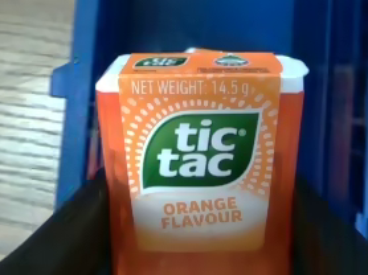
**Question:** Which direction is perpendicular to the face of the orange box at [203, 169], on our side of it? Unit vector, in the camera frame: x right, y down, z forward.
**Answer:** [-0.06, 0.42, -0.90]

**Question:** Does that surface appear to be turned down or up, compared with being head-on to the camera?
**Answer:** down

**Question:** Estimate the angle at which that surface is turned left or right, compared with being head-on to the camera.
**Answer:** 1° left

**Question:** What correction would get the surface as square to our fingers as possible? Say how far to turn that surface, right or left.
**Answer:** turn it 1° left

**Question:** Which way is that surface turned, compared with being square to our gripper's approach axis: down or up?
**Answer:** up

